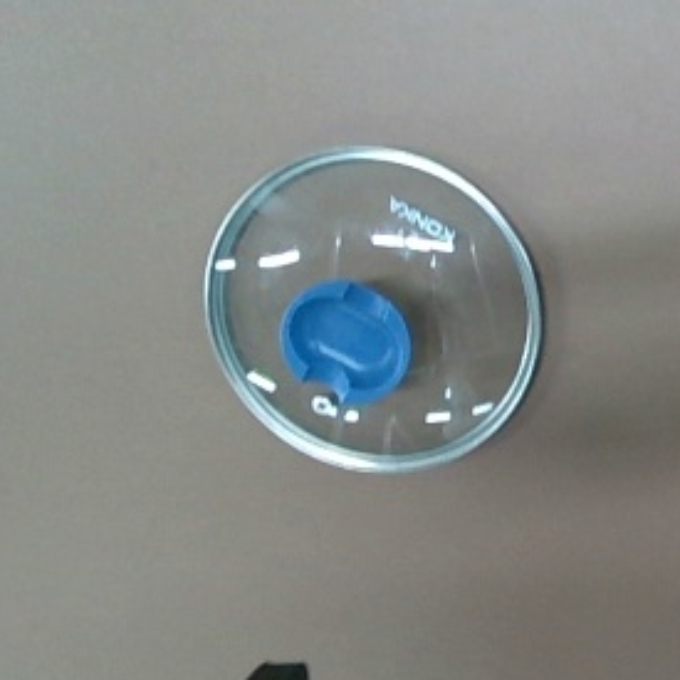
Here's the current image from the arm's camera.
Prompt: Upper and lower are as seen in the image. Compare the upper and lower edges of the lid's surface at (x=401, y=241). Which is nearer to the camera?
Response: Upper

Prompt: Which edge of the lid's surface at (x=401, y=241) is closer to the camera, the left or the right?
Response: Right

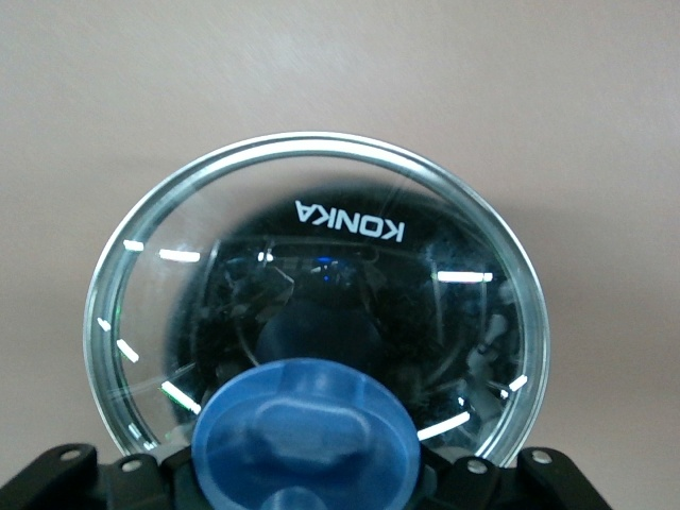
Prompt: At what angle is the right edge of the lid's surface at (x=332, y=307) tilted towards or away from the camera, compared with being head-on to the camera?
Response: Towards by 1°

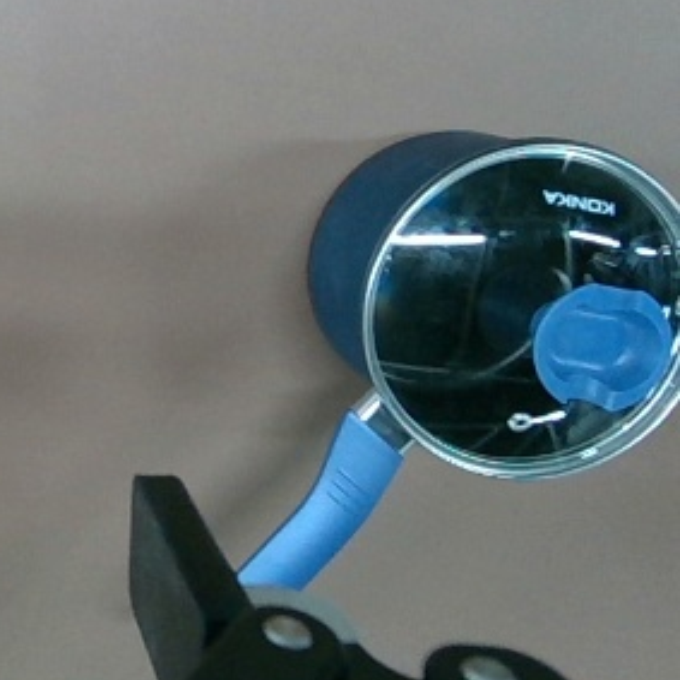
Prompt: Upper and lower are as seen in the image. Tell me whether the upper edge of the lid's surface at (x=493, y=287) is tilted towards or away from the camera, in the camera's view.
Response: Towards

